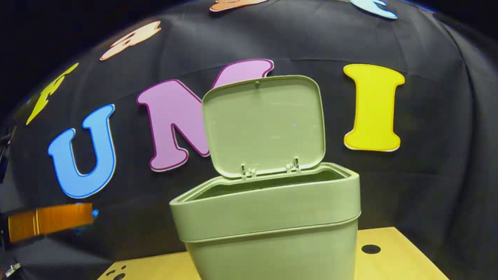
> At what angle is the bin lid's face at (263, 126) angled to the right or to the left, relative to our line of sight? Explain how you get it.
Normal (right, down, forward): x=-0.14, y=0.02, z=-0.99
Result: To the left by 5°
